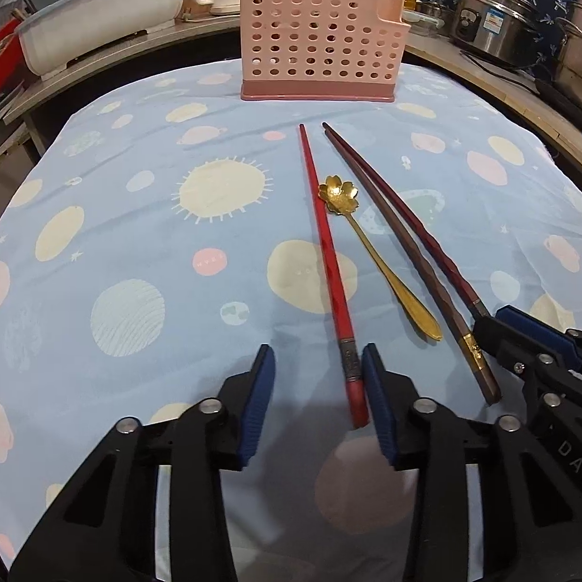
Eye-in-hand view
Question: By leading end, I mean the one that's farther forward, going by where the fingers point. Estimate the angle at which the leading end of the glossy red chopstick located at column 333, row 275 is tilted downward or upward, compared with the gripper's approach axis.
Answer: up by 42°

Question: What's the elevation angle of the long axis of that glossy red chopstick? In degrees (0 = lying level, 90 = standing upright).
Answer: 1°

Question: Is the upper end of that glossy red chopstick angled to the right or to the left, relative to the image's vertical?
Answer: left

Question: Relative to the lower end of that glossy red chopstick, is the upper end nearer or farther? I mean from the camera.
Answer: farther

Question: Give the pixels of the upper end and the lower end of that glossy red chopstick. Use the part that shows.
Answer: column 300, row 124 and column 362, row 427

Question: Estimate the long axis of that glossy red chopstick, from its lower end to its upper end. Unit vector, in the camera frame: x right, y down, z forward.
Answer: x=-0.09, y=-0.86, z=0.50

